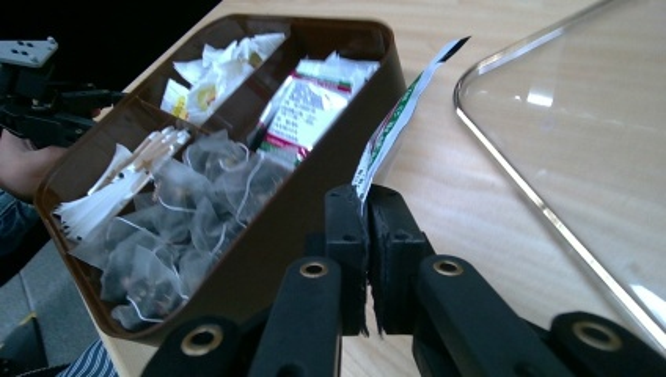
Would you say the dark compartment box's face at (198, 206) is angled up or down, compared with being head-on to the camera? up
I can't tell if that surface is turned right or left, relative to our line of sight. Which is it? left
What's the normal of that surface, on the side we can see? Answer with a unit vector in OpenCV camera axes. x=-0.35, y=-0.57, z=-0.74
